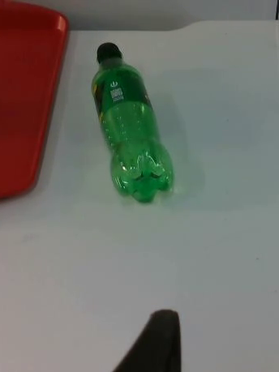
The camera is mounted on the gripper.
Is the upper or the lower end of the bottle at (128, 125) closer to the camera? the lower end
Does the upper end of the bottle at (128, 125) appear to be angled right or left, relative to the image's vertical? left
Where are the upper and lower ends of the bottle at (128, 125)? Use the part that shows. (103, 43) and (152, 200)
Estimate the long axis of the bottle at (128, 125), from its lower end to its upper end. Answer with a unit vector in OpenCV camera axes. x=-0.23, y=-0.79, z=0.57
